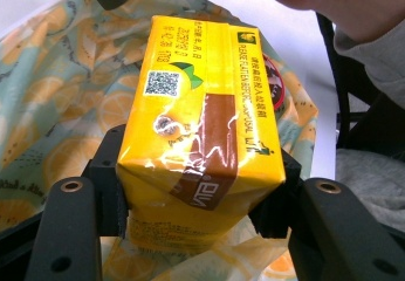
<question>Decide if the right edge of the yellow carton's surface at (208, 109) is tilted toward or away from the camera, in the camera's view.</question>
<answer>Away.</answer>
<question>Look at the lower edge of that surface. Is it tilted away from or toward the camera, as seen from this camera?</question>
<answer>Toward.</answer>
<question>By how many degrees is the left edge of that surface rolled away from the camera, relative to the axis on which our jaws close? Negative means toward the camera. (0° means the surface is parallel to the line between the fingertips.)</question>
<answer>-5</answer>
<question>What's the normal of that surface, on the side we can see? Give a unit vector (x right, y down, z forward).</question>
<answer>x=0.23, y=-0.50, z=-0.84</answer>
